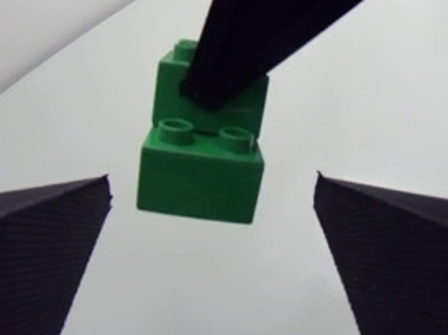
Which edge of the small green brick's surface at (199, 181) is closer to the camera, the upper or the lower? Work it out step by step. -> Normal (right, down, forward): (-0.01, 0.42, -0.91)
Result: The upper edge
